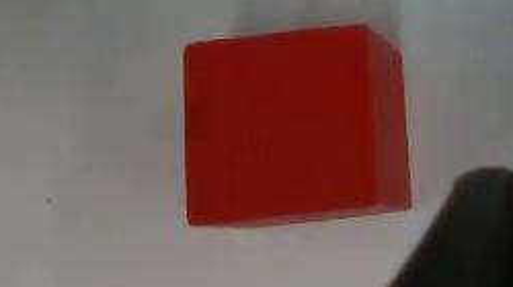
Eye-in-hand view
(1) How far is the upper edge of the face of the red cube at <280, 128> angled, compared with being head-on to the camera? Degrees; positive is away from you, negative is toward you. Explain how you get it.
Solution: Normal (right, down, forward): [-0.28, -0.12, -0.95]
Result: 8
